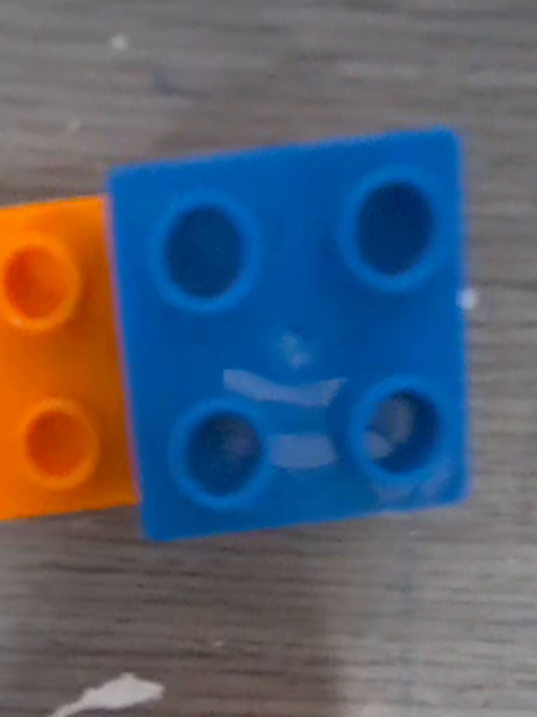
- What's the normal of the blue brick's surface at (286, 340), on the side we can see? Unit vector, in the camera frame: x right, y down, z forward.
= (0.13, 0.07, -0.99)
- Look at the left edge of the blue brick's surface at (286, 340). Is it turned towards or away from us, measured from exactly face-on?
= towards us
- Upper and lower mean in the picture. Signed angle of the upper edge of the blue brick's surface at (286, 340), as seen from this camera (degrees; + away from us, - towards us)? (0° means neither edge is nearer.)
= -3
